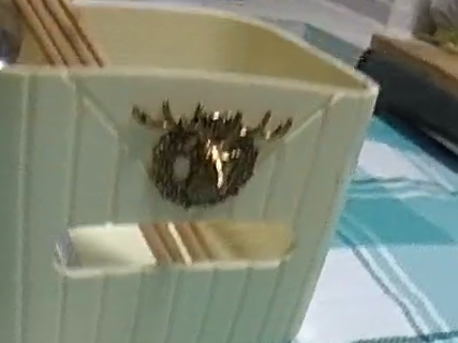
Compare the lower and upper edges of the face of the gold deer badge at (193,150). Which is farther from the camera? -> The lower edge.
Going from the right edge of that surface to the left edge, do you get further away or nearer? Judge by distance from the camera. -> Nearer.
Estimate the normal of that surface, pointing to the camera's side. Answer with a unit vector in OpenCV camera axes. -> [0.41, 0.43, -0.81]
